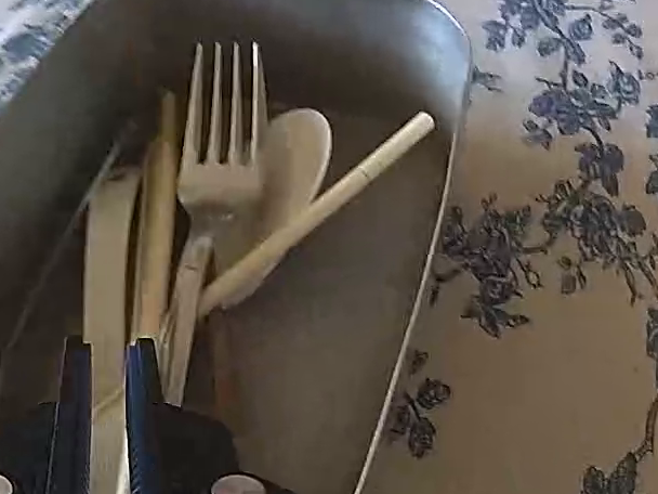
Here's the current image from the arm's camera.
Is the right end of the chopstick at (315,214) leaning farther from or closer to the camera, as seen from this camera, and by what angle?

Farther by 14 deg

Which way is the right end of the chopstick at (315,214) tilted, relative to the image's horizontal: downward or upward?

Up

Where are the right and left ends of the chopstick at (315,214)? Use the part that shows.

(431,116) and (194,309)

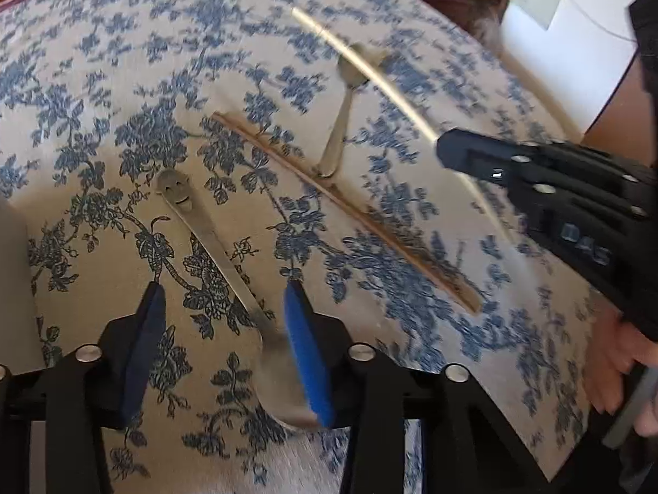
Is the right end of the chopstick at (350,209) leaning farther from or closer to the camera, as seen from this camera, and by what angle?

Closer by 5 deg

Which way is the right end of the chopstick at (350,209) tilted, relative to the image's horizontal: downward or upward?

Down

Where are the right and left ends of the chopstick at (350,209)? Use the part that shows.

(478,314) and (213,113)

